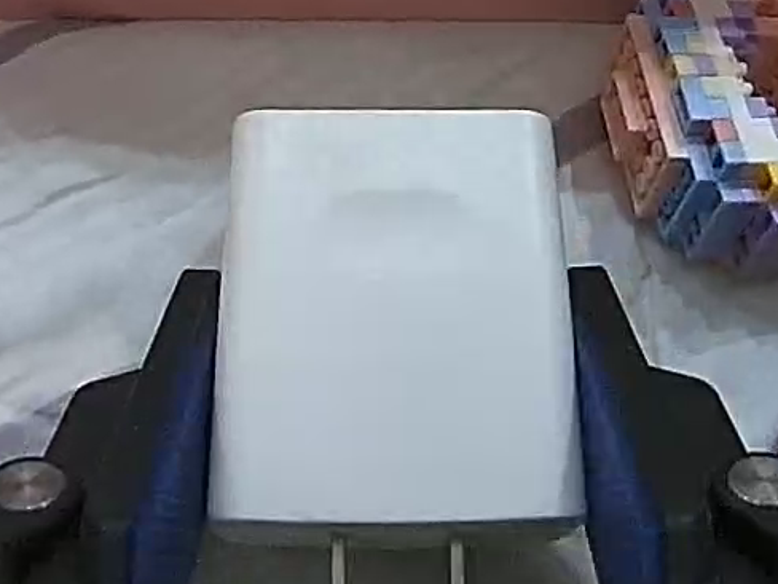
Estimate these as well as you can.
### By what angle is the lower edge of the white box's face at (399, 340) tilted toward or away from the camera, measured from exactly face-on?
toward the camera by 18°

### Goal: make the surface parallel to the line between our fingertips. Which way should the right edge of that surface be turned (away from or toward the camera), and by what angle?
turn it toward the camera by 2°

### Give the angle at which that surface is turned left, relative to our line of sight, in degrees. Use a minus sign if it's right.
-4

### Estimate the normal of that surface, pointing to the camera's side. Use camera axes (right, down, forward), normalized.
(0.06, -0.35, -0.93)

